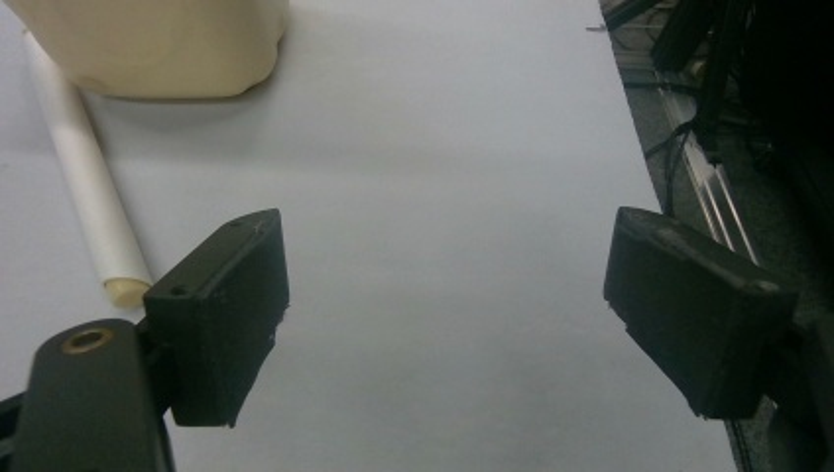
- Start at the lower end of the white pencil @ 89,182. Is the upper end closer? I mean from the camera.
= No
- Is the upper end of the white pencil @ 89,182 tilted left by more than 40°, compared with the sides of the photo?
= No
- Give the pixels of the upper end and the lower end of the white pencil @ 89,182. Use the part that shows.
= 36,34 and 132,307
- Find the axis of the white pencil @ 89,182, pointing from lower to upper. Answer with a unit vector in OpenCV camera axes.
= [-0.54, -0.76, 0.37]
